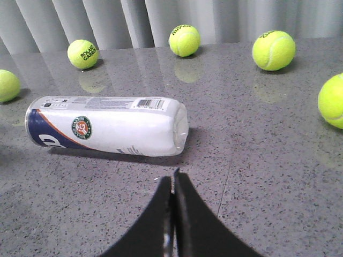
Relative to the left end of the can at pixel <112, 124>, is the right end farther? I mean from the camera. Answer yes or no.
No.
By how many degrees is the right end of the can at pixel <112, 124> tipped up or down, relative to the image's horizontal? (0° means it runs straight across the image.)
4 degrees down.
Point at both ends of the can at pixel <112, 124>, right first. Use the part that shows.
<188, 129> and <25, 119>
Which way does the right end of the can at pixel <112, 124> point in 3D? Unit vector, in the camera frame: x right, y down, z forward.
(0.93, 0.06, -0.37)
